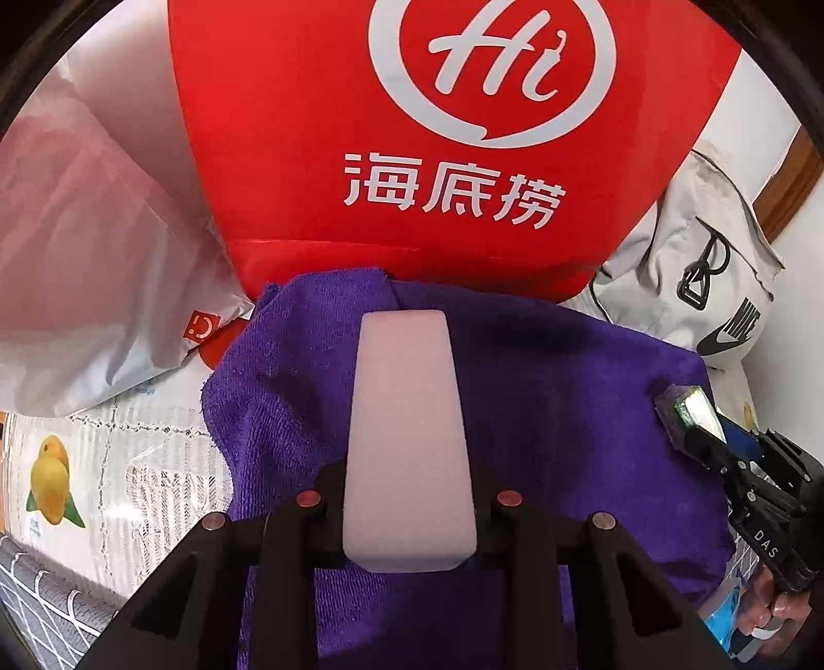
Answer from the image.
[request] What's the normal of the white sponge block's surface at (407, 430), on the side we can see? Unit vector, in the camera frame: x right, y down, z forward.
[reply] [0.03, -0.72, -0.69]
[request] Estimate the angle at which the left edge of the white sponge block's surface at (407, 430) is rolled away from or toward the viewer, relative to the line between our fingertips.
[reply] 0 degrees
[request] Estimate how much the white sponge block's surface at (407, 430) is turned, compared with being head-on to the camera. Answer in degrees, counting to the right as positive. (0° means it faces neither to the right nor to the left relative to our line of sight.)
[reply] 1
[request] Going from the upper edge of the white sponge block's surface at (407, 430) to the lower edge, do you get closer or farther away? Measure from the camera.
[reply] closer
